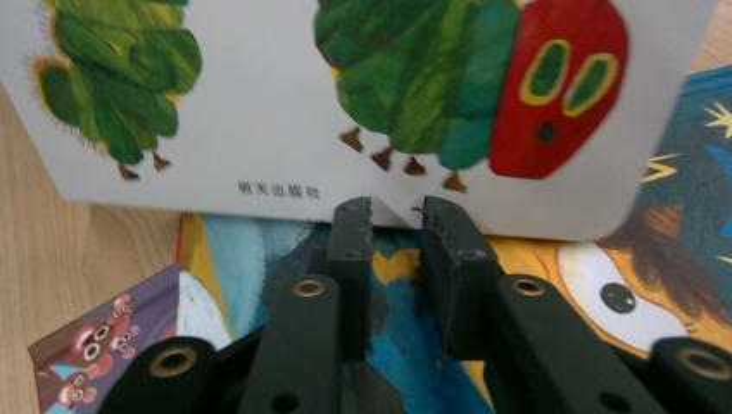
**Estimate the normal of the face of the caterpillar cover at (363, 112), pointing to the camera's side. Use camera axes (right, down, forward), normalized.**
[-0.13, 0.47, -0.87]

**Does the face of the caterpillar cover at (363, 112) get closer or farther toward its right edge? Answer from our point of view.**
Closer.

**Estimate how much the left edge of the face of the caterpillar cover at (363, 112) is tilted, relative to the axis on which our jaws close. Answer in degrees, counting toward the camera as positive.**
-8

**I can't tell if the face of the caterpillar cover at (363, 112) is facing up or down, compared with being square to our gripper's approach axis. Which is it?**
Down.

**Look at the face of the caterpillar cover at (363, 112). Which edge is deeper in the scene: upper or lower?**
The lower edge.

